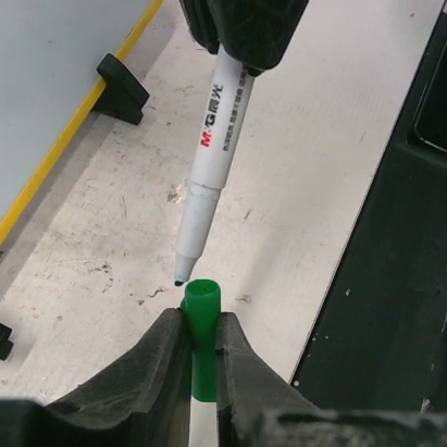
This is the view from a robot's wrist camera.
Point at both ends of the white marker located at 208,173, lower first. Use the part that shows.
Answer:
180,286 and 239,51
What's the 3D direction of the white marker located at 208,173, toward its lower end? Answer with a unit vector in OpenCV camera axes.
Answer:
x=-0.25, y=0.90, z=0.35
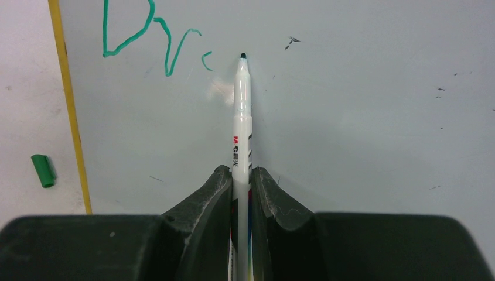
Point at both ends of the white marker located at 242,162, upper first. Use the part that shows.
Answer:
242,52 and 241,280
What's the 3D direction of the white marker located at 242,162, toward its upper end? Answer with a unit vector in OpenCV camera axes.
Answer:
x=0.00, y=-0.99, z=0.13
